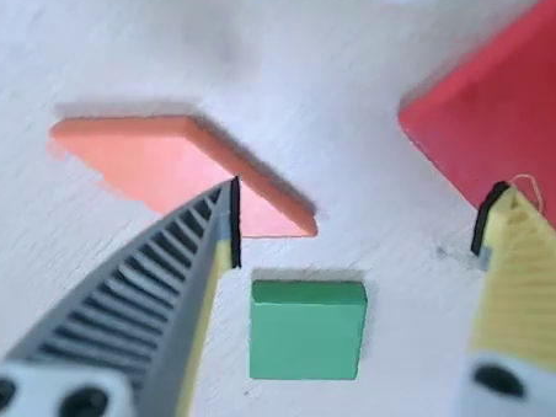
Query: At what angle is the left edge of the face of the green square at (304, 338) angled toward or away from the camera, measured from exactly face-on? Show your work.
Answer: Normal (right, down, forward): (0.03, 0.58, -0.81)
Result: 5° toward the camera.
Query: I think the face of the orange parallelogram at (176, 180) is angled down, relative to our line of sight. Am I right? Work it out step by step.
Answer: Normal (right, down, forward): (0.02, 0.62, -0.78)
Result: Yes.
